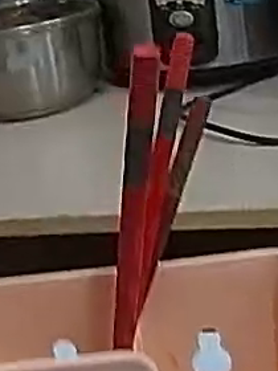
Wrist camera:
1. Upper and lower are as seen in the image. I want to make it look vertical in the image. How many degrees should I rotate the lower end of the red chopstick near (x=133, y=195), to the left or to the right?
turn it right by 5°
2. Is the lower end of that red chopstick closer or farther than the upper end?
farther
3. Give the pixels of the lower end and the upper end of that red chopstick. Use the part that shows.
(x=119, y=348) and (x=147, y=44)
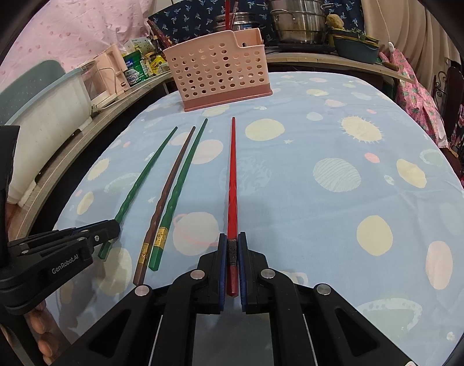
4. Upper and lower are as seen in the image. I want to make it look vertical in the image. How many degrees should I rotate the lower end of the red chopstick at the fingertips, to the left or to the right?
0°
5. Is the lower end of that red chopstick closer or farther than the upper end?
closer
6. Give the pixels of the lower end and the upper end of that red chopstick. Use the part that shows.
(x=232, y=296) and (x=233, y=117)
